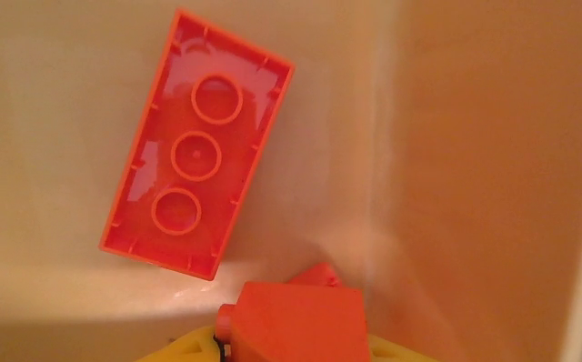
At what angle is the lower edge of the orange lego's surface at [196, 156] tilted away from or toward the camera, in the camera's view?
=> 4 degrees away.
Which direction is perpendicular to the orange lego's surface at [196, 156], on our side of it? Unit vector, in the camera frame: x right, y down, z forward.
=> [0.19, 0.13, -0.97]
